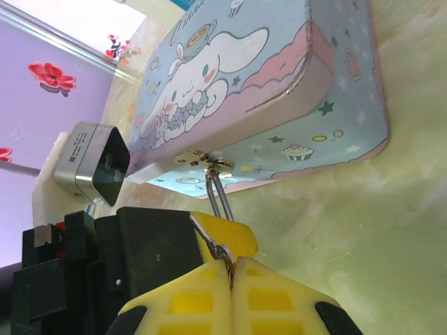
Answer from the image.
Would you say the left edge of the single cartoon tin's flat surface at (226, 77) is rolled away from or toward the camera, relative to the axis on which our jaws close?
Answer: Away from the camera.
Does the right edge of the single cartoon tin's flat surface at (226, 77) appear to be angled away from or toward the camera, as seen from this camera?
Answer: Toward the camera.
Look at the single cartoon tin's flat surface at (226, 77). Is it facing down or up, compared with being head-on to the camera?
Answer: Up.
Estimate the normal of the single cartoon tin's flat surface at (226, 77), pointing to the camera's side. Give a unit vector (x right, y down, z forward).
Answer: (-0.76, -0.29, -0.58)
